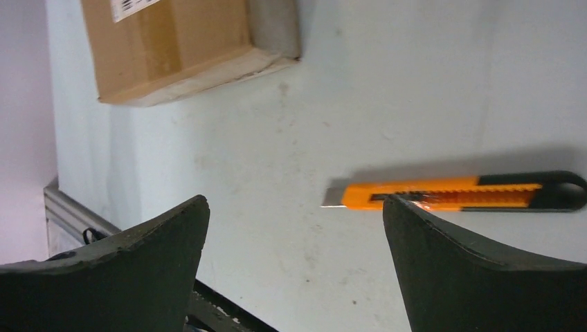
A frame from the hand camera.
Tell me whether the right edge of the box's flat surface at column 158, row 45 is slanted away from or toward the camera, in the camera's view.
toward
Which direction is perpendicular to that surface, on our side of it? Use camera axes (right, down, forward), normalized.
x=-0.48, y=0.14, z=-0.87
